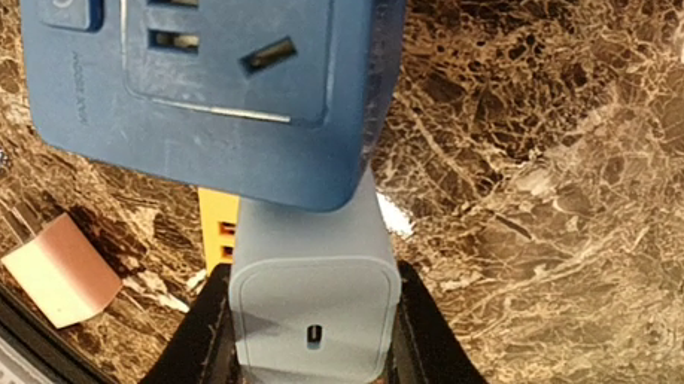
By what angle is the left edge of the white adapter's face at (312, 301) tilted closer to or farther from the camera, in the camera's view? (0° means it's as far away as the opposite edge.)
closer by 1°
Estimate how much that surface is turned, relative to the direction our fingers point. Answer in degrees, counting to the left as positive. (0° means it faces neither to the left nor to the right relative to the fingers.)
-1
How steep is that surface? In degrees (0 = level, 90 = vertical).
13°
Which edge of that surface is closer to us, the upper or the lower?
upper
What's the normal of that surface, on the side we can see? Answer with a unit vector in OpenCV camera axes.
(0.06, 0.59, -0.81)
